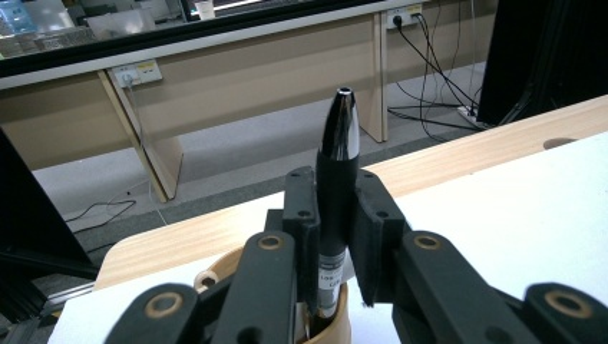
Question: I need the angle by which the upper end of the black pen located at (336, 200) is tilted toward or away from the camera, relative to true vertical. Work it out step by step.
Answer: Ends: upper (345, 88); lower (327, 319)
Axis, lower to upper (right, down, forward): [0.03, -0.93, -0.38]
Up: [-0.16, -0.84, -0.52]
Result: Away from the camera by 10°.

